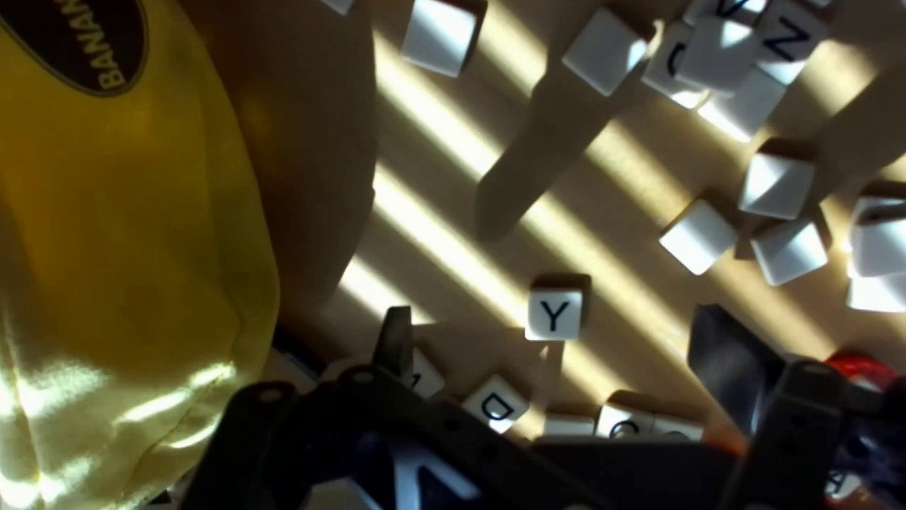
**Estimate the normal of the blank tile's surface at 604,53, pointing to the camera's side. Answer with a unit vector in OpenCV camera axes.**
x=-0.14, y=0.32, z=-0.94

